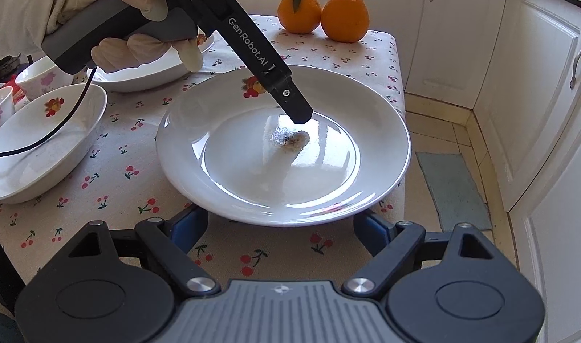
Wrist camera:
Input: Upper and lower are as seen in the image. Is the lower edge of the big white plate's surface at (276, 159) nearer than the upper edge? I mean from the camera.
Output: yes
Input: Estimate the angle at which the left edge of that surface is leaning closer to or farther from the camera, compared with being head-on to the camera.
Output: 0 deg
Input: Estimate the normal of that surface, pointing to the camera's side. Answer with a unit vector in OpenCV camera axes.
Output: x=0.04, y=-0.64, z=-0.77
